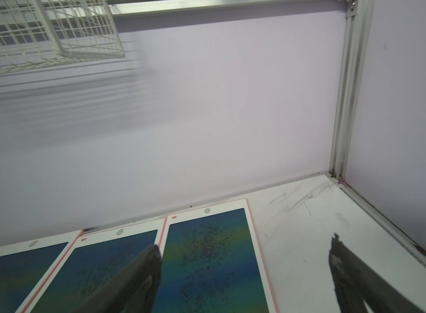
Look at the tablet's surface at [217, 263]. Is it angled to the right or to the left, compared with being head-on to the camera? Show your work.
Normal (right, down, forward): x=-0.17, y=-0.88, z=-0.45
Result: left
